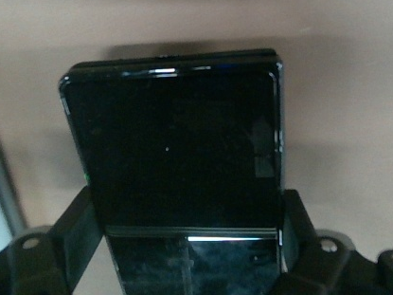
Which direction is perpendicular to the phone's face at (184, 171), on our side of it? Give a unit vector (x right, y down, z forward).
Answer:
[-0.11, 0.55, -0.83]
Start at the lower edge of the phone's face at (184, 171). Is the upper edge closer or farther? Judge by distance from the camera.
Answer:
closer
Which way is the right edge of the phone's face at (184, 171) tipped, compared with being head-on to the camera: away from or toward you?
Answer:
toward
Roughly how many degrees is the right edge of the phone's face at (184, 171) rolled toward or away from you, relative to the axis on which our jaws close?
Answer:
toward by 4 degrees
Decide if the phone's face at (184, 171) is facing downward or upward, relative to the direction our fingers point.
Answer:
down
